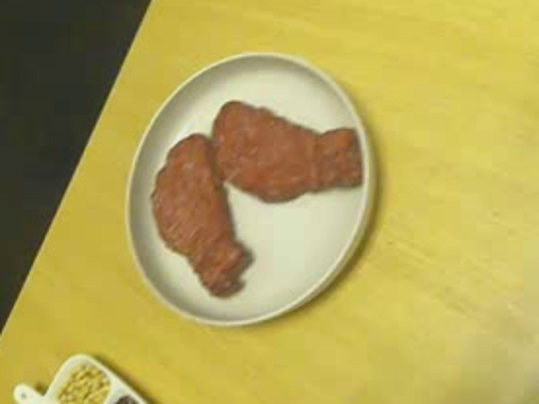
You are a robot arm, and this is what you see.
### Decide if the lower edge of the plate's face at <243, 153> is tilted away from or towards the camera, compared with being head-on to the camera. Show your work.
Normal (right, down, forward): [-0.51, -0.23, -0.83]
Result: towards the camera

